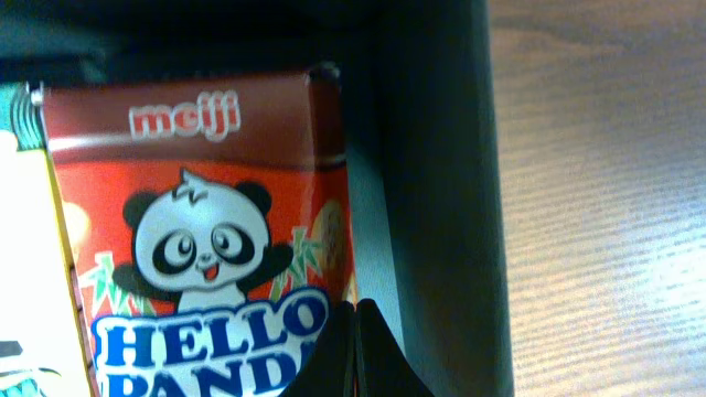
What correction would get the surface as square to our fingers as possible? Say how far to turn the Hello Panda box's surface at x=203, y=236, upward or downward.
Turn it downward by 23 degrees.

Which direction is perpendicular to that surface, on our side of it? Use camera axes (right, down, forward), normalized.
(0.12, 0.03, -0.99)

